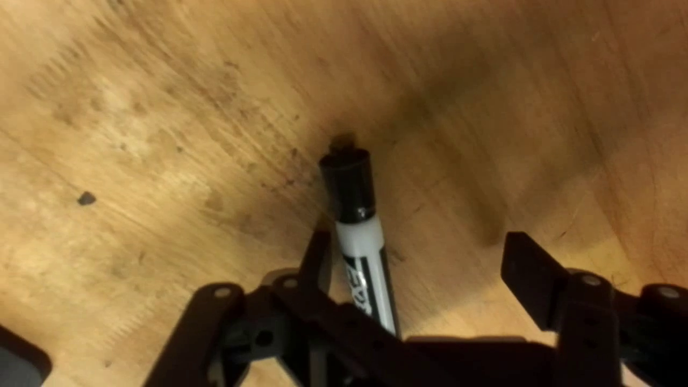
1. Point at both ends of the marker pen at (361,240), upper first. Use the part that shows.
(339,147) and (385,339)
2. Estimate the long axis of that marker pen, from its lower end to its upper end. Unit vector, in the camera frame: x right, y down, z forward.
[-0.22, -0.90, -0.38]
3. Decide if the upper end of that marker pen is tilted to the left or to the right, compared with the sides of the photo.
to the left
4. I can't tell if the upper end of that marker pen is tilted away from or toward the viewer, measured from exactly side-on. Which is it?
toward the viewer
